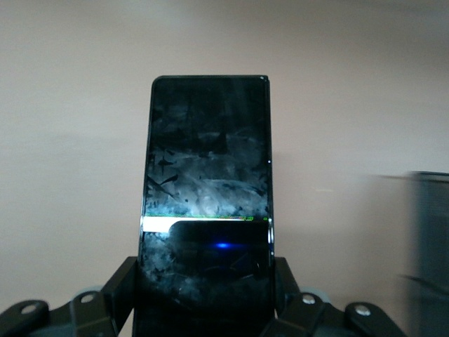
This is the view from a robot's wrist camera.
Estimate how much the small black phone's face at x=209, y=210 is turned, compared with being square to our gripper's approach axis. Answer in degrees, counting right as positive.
-4
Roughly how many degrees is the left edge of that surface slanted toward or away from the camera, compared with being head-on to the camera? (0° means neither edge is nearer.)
away by 7 degrees
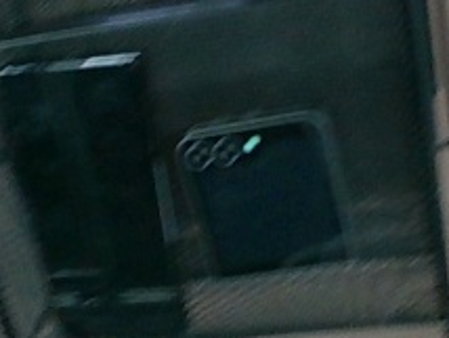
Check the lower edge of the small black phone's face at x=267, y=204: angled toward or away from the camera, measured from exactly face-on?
away
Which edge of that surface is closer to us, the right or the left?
right
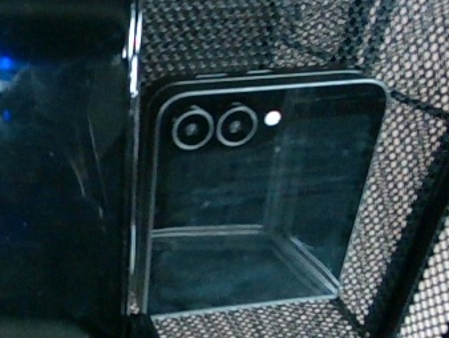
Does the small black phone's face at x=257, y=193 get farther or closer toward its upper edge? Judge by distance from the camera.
closer
